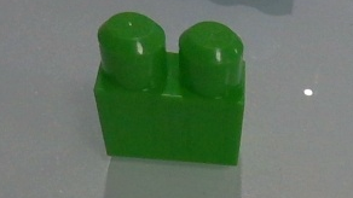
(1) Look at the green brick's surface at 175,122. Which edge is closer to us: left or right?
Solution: the right edge
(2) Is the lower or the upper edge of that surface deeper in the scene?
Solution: the lower edge
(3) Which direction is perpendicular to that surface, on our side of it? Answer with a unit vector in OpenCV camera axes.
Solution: x=-0.11, y=0.64, z=-0.76
